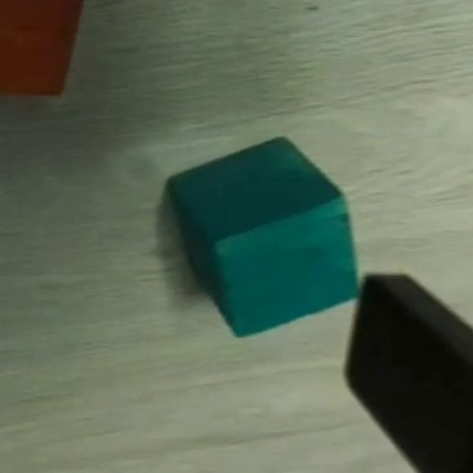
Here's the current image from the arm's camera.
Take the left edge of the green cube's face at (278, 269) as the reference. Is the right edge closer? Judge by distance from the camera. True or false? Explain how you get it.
Normal (right, down, forward): [0.33, 0.47, -0.82]
Result: False
